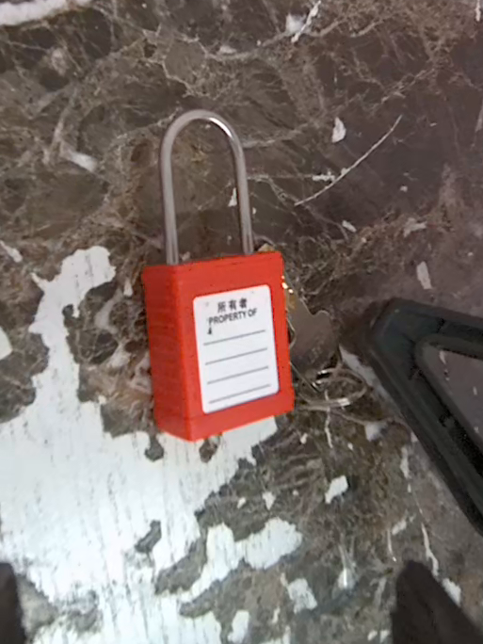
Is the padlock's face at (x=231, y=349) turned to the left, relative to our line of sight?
No.
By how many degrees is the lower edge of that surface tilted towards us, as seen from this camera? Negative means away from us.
-6
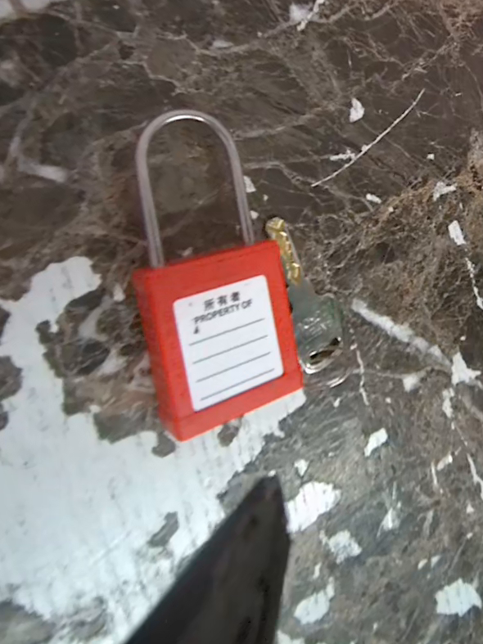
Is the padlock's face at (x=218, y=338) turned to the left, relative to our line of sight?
No.
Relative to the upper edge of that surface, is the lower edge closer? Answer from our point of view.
No.
